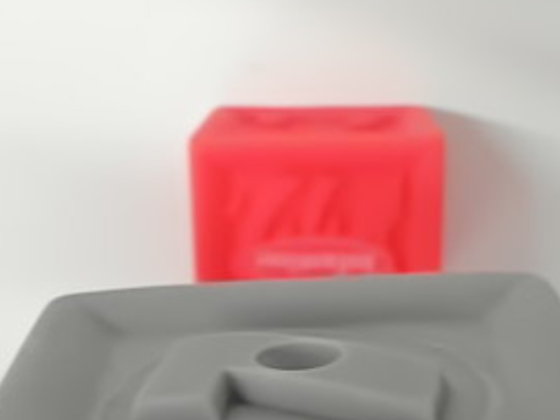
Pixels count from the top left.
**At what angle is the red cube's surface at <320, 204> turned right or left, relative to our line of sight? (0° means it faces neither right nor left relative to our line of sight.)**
2 deg right

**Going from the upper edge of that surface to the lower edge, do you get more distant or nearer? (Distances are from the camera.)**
more distant

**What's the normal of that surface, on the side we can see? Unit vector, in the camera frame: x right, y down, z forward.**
[-0.01, 0.16, -0.99]

